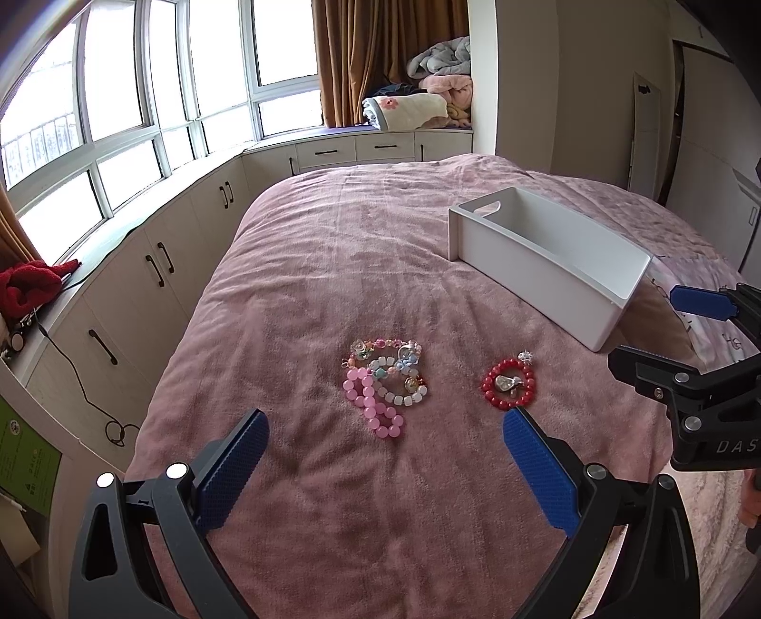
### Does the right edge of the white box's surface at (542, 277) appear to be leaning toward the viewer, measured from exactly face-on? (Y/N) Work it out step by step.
Normal (right, down, forward): [-0.81, 0.53, -0.24]
Result: Y

